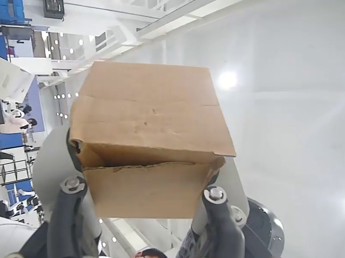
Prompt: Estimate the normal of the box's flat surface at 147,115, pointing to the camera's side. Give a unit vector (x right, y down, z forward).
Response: [0.16, -0.69, -0.71]

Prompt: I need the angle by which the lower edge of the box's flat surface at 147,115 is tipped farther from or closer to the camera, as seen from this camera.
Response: 47 deg closer.

